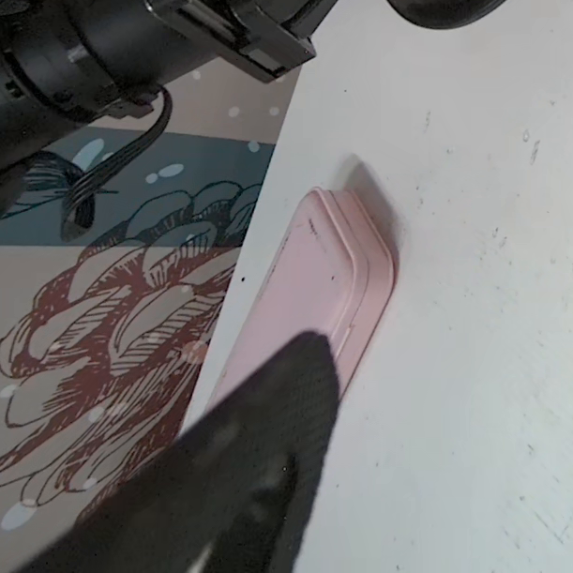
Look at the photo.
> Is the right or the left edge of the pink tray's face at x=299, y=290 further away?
left
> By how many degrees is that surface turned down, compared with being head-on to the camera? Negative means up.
-3
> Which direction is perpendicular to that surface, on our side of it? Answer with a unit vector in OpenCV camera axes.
[-0.90, -0.03, -0.44]
